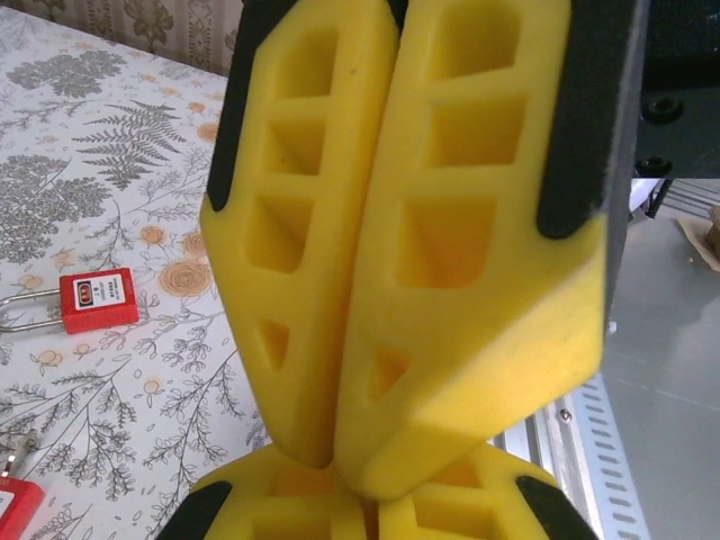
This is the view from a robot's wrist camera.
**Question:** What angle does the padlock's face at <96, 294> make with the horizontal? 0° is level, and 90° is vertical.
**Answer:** 1°

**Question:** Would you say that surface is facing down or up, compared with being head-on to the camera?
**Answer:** Up

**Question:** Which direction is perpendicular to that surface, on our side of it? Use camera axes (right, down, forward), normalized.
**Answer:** [0.26, -0.64, -0.72]

